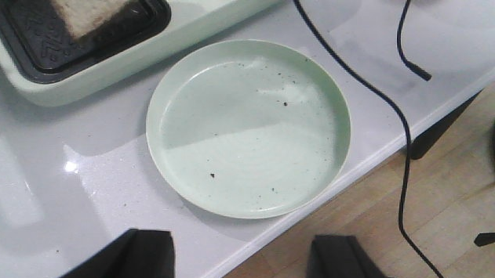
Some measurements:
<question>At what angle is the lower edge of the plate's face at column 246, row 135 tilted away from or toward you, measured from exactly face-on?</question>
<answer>28° toward.</answer>
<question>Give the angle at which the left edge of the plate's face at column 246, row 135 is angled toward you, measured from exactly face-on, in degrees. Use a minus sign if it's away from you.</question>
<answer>2</answer>
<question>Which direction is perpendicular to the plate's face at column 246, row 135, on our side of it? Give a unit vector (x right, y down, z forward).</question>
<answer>[0.04, -0.46, -0.89]</answer>
